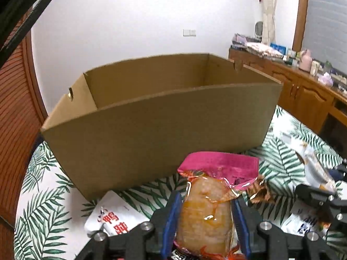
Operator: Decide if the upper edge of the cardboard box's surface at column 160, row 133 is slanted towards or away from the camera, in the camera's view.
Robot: towards
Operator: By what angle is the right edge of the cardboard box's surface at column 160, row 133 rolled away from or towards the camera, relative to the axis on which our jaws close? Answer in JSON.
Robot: {"direction": "away", "degrees": 28}
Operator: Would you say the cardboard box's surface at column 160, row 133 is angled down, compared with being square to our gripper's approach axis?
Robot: yes
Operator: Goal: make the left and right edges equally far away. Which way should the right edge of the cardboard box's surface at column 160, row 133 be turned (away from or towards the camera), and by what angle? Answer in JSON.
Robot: {"turn": "towards", "degrees": 19}
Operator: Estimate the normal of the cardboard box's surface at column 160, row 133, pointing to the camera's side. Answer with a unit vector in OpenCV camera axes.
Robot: x=0.33, y=0.57, z=-0.75
